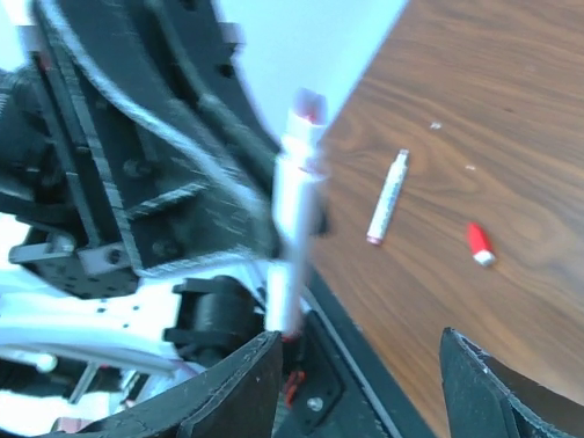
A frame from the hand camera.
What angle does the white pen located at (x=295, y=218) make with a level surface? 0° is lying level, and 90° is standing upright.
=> 30°
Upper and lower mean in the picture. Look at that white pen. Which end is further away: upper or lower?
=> the lower end
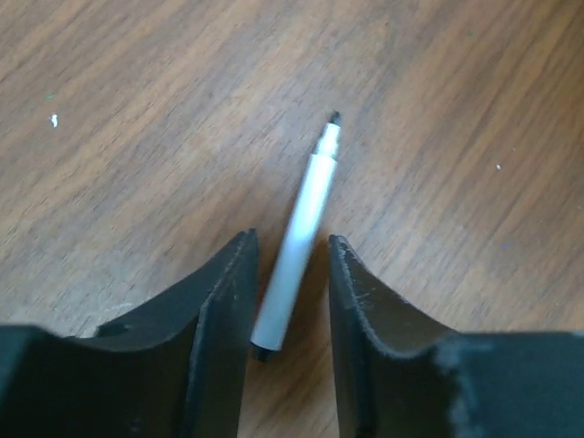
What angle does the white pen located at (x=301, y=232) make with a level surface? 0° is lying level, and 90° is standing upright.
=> 2°
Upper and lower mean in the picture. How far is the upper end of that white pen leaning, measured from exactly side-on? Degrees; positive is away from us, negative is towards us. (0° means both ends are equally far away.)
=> 0
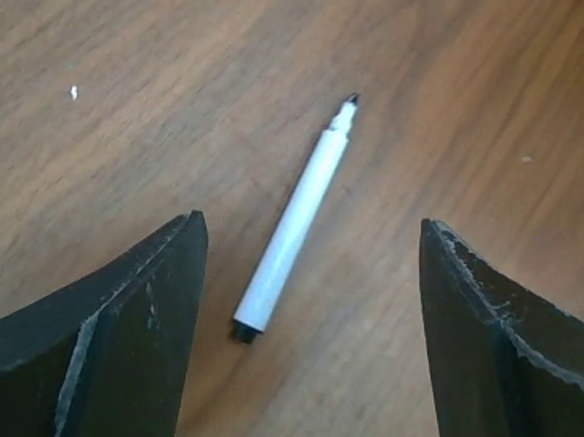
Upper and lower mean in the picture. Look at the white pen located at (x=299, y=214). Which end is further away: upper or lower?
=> the upper end
